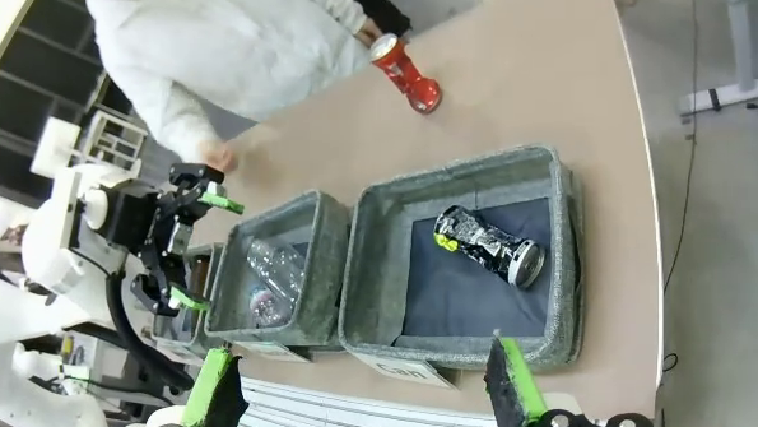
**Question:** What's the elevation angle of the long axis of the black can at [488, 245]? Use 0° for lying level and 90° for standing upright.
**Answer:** 3°.

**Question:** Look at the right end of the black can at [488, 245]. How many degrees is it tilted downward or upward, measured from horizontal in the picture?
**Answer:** Down by 28°.

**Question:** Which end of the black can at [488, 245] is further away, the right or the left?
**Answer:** Left.

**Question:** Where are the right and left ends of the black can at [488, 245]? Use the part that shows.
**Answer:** [539, 273] and [437, 218]

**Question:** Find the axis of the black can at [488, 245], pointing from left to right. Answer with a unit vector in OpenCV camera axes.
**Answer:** x=0.55, y=0.33, z=-0.77

